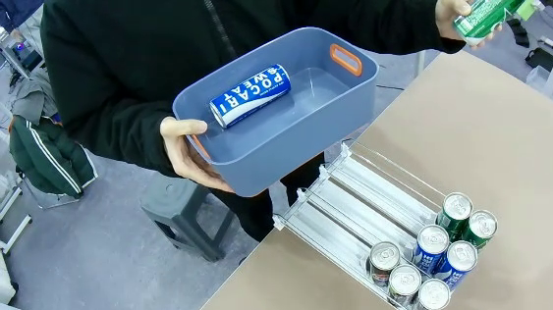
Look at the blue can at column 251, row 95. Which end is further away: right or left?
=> the right end
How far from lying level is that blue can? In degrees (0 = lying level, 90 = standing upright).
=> 2 deg
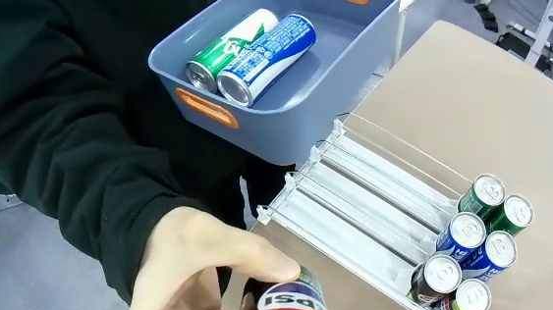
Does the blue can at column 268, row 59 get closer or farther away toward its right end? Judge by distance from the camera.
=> farther away
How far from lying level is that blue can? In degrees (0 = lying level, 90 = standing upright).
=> 1 deg
